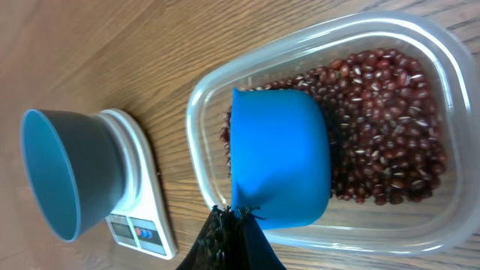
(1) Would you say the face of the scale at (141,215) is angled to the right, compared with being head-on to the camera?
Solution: nope
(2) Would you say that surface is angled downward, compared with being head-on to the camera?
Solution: yep
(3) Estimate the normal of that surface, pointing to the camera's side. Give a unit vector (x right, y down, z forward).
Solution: [-0.54, 0.27, -0.80]
